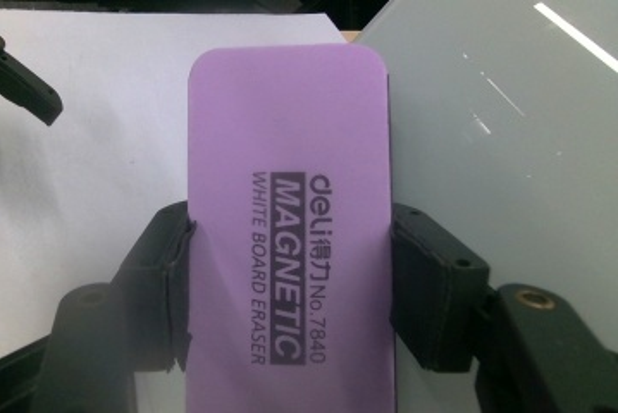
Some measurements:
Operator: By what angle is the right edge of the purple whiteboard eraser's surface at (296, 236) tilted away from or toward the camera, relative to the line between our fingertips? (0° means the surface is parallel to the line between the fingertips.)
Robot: 6 deg toward
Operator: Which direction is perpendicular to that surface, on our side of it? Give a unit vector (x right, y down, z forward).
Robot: [0.05, -0.05, -1.00]
